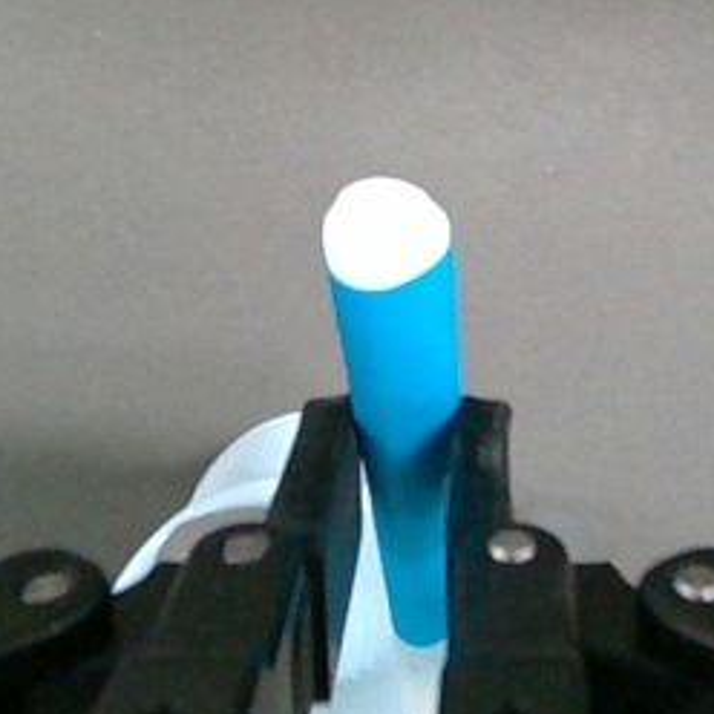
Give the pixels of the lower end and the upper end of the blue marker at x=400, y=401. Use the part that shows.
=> x=421, y=647 and x=381, y=178
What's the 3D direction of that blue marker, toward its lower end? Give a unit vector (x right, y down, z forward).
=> x=0.08, y=0.61, z=0.79
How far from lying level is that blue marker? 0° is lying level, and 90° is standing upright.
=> 44°
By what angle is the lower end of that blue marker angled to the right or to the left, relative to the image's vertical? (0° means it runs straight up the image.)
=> Right by 5°
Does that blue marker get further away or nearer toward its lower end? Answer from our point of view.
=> Further away
